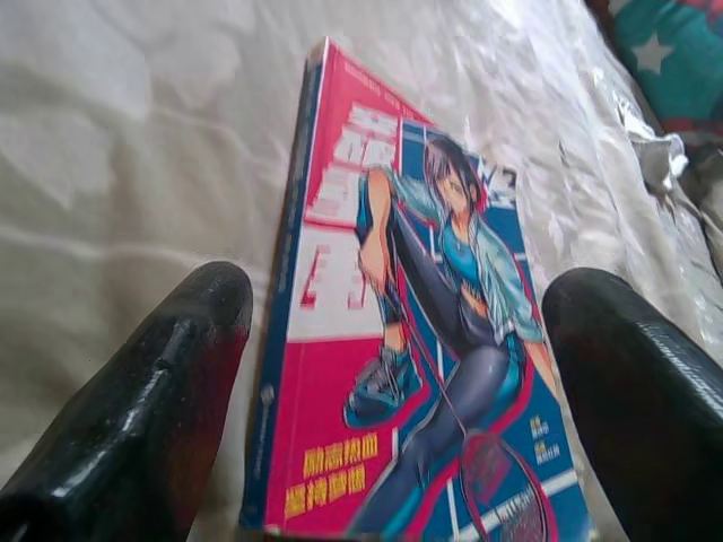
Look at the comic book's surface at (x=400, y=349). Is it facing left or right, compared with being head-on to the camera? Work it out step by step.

Normal (right, down, forward): [0.62, -0.39, -0.68]
Result: Right.

